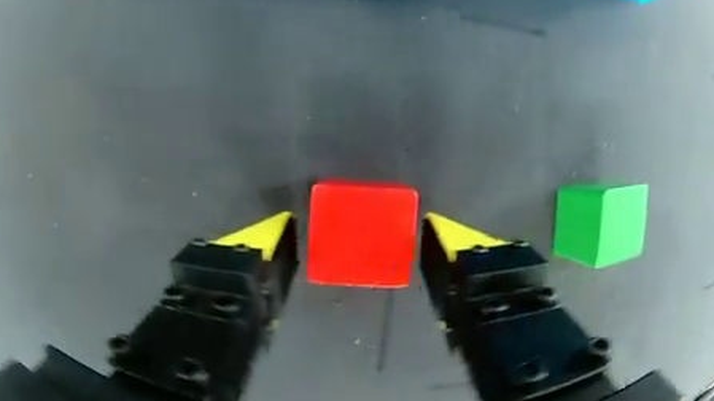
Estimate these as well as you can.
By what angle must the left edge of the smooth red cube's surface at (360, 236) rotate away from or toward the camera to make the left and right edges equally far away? turn it 2° away from the camera
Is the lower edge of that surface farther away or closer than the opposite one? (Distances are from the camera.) farther away
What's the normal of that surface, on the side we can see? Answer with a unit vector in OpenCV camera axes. x=0.03, y=0.14, z=-0.99
